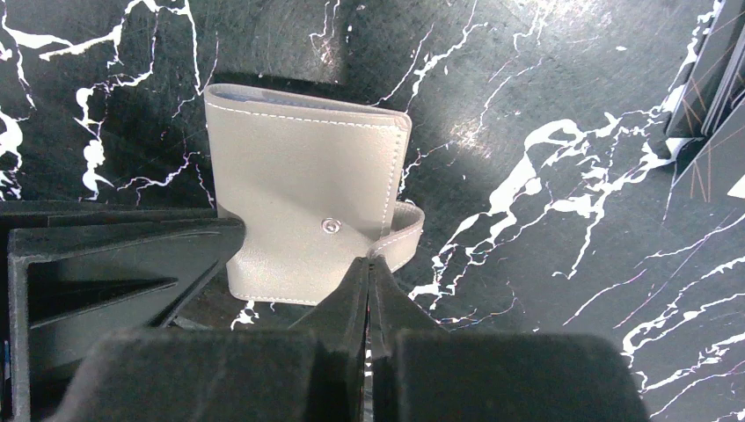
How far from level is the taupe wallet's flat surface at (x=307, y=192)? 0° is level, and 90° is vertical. 1°.
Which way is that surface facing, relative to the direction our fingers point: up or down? Up.
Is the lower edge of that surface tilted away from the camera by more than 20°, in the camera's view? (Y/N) Y
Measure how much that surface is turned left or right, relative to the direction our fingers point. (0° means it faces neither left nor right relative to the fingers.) 4° left.
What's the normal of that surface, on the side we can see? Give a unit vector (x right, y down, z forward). [-0.05, 0.58, -0.81]
